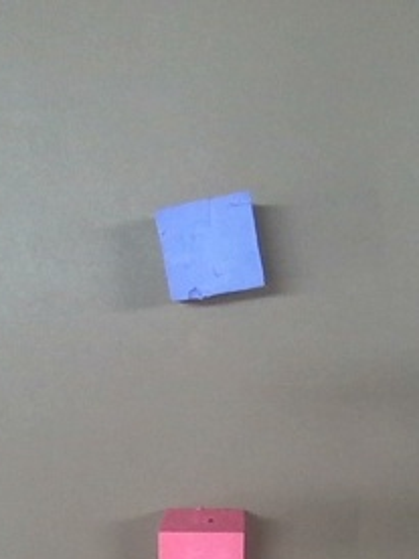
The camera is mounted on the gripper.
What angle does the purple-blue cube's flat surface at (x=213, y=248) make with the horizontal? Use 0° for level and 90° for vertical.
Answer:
2°
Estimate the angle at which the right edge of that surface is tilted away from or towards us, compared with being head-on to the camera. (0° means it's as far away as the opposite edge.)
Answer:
Away from us by 1°
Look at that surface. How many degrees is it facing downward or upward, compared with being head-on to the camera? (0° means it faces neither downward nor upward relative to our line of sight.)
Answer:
Upward by 4°
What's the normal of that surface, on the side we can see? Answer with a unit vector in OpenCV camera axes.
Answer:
(0.01, -0.03, -1.00)
